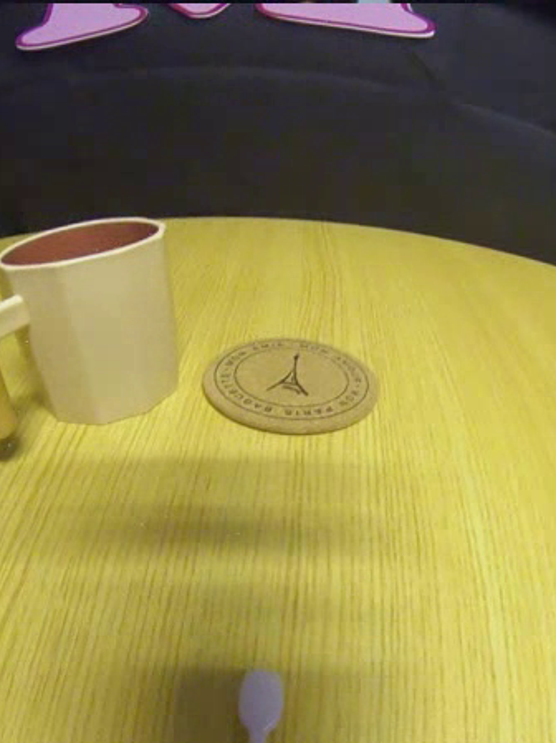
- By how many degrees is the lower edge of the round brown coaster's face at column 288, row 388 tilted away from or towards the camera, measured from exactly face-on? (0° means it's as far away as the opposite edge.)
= towards by 53 degrees
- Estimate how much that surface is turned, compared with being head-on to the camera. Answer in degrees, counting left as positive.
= -5
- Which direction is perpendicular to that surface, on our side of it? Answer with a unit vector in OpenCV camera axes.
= (0.03, -0.82, -0.57)
